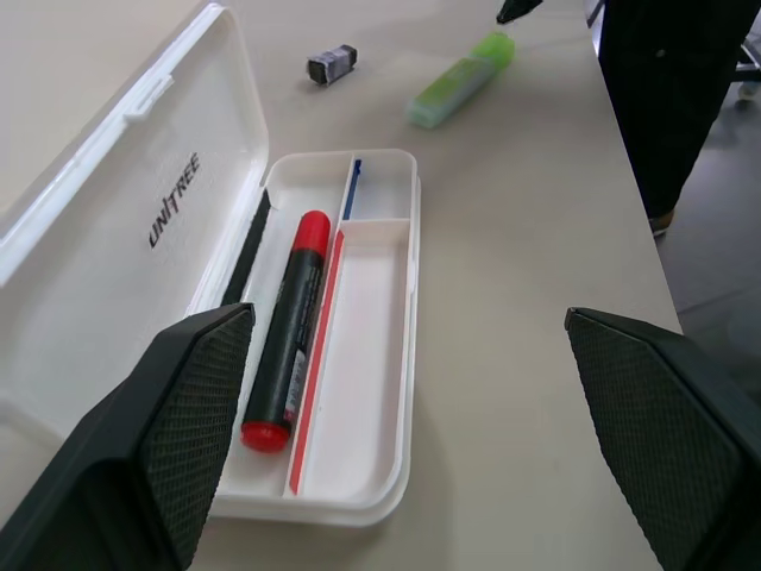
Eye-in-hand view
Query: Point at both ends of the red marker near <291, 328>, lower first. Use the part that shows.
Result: <262, 451> and <319, 211>
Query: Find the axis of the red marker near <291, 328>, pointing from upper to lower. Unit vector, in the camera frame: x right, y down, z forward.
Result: (-0.08, 0.76, -0.64)
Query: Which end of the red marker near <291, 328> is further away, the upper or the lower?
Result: Upper
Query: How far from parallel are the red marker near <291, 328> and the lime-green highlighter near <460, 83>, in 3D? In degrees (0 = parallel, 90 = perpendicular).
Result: 32°
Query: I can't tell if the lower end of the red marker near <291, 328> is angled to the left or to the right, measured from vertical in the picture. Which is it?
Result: Left
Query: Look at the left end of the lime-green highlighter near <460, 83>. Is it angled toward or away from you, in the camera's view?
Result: Toward
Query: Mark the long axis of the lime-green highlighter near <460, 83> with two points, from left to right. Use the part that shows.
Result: <412, 124> and <512, 38>
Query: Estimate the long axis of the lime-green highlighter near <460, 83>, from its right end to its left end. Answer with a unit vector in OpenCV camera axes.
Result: (-0.59, 0.65, -0.49)
